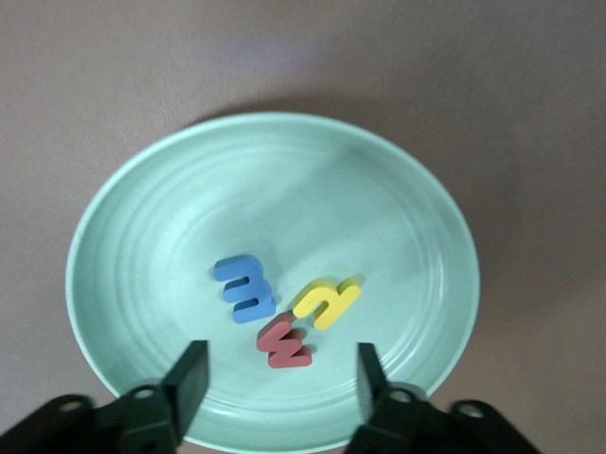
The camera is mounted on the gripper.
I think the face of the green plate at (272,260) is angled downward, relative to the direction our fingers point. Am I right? Yep.
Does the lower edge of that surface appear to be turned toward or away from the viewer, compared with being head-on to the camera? Away.
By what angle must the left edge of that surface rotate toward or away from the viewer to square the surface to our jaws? Turn it 2 degrees away from the viewer.
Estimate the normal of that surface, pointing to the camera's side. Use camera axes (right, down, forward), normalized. [0.03, 0.40, -0.92]
